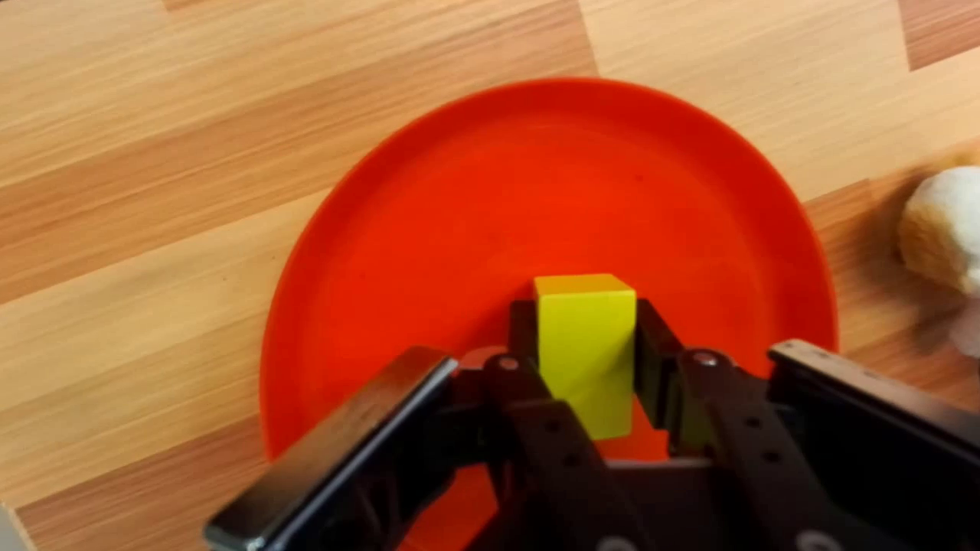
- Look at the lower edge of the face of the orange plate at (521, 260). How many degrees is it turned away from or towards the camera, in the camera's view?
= 8 degrees away from the camera.
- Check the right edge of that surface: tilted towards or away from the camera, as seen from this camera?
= Away from the camera.
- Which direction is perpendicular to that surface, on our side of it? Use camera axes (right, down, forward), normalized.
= [0.12, 0.17, -0.98]
